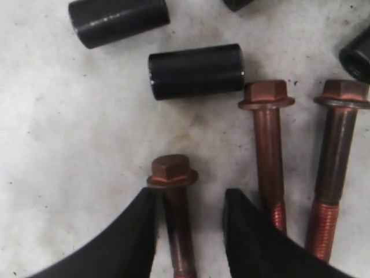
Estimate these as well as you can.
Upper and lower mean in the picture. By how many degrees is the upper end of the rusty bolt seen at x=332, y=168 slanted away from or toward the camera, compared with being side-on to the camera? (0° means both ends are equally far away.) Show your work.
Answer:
Ends: upper x=348, y=80; lower x=316, y=258
Axis, lower to upper (right, down, forward): [0.06, -0.96, -0.26]
Result: toward the camera by 18 degrees
